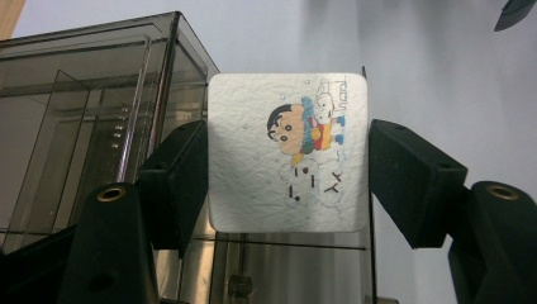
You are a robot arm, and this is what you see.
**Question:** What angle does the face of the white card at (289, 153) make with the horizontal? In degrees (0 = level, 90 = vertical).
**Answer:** 21 degrees.

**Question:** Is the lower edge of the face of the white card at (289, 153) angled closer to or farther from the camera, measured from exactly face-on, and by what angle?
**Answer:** 1 degree farther from the camera.

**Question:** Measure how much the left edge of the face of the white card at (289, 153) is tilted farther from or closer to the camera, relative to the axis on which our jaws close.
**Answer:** 3 degrees farther from the camera.

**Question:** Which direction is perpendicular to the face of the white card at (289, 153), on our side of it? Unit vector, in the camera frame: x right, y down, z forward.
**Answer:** [-0.05, 0.01, -1.00]

